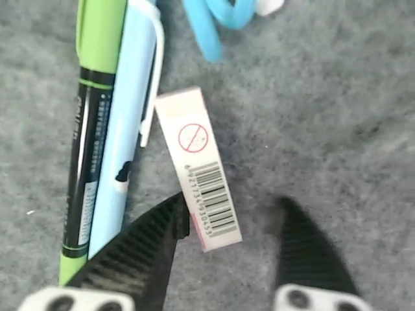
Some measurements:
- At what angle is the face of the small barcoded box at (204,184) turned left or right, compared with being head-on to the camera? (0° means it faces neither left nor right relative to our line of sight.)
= right by 4 deg
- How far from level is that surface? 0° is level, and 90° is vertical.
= 6 deg
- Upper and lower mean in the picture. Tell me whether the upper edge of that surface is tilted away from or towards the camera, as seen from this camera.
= towards
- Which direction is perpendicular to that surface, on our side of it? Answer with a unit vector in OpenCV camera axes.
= (0.07, 0.36, -0.93)
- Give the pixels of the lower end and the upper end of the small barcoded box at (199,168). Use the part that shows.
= (222,247) and (177,90)
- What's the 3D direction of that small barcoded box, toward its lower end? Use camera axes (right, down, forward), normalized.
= (0.25, 0.90, 0.36)
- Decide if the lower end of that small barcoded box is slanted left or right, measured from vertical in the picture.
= right
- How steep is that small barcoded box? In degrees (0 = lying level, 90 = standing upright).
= 4 deg
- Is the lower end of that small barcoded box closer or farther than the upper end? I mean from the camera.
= farther
